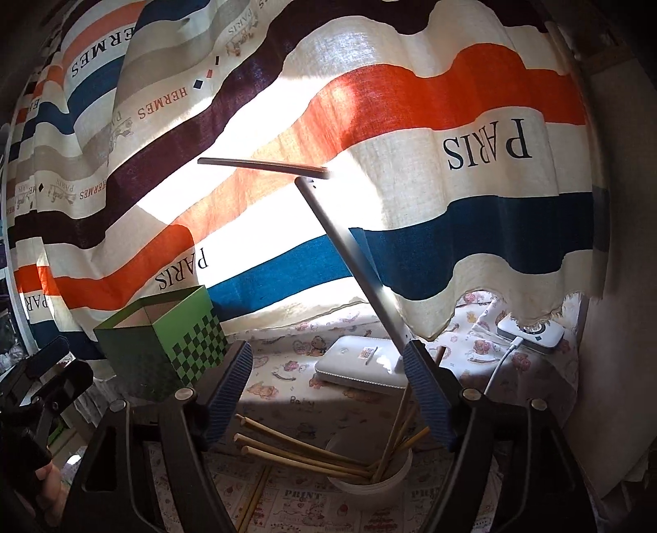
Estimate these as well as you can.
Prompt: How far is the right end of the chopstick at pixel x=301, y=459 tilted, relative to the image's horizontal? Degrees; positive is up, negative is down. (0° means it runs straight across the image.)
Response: -16

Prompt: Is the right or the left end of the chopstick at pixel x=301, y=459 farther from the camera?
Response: Right.

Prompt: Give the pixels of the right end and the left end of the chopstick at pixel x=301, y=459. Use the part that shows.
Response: x=370, y=473 and x=234, y=435

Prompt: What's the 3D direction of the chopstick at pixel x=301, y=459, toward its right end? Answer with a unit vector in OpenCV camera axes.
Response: x=0.69, y=0.63, z=0.36

